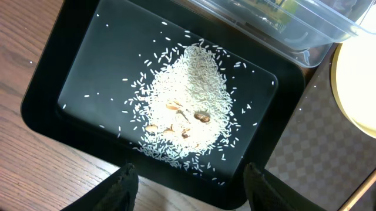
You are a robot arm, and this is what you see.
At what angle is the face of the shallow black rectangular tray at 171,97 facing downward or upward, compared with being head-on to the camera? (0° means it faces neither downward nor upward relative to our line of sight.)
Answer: Downward by 3 deg.
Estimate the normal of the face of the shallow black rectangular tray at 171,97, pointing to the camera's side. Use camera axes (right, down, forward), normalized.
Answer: x=0.05, y=0.10, z=-0.99
